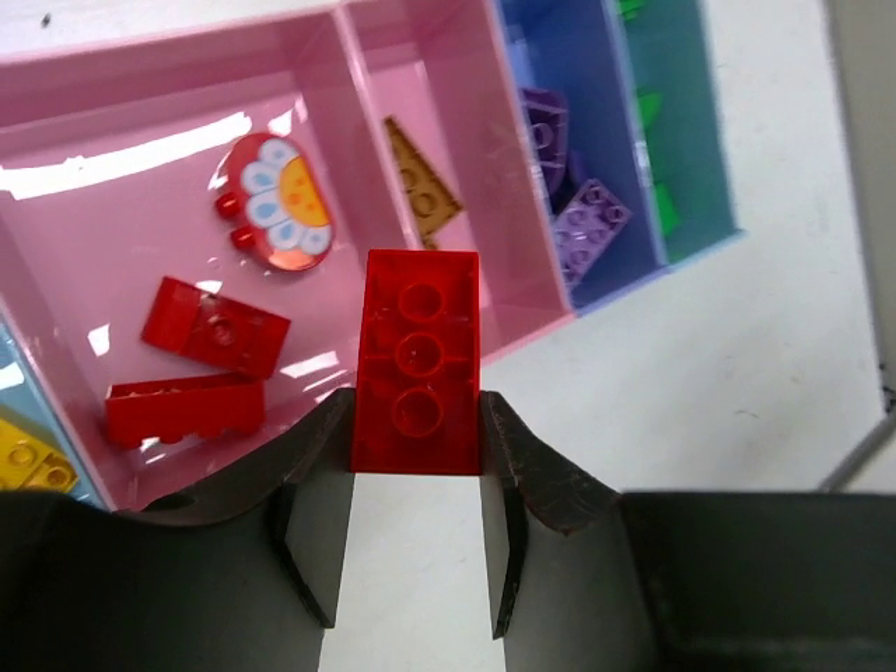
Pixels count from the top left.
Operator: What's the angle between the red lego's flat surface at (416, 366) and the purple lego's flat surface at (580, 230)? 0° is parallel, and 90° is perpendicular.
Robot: 28 deg
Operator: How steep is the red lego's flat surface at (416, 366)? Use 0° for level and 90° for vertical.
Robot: 39 deg
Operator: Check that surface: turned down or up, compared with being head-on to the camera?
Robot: up
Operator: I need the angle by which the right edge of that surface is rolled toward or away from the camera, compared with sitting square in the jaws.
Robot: away by 2 deg
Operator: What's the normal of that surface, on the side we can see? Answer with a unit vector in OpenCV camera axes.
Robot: x=0.04, y=-0.40, z=-0.91
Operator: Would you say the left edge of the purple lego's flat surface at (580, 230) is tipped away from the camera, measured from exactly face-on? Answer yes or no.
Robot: no
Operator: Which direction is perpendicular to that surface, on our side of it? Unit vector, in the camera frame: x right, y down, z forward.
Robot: x=0.25, y=0.03, z=-0.97
